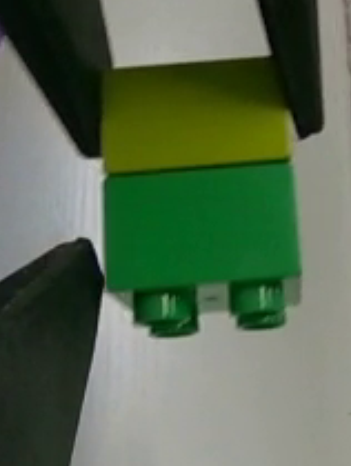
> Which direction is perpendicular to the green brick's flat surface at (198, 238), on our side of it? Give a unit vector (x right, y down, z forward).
x=-0.14, y=-0.22, z=-0.97
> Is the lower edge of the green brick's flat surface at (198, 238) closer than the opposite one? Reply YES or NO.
YES
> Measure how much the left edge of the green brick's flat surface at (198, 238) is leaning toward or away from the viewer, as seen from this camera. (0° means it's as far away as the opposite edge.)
7 degrees away
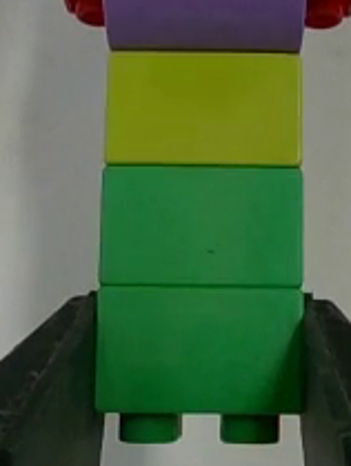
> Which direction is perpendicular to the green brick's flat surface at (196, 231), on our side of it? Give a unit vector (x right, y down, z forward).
x=-0.04, y=-0.16, z=-0.99
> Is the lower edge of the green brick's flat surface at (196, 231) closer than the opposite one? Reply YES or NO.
YES
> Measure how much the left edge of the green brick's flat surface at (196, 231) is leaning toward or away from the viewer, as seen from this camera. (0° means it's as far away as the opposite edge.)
1 degree away
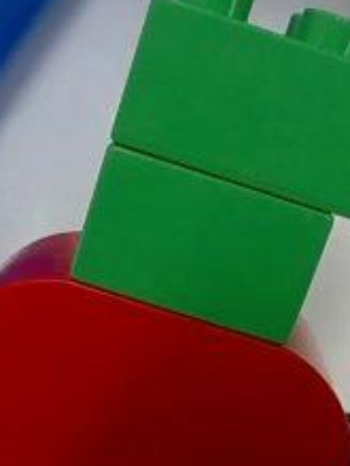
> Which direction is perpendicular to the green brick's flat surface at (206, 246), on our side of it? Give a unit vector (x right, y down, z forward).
x=-0.05, y=0.23, z=-0.97
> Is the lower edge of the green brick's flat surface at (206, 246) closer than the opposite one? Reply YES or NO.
NO
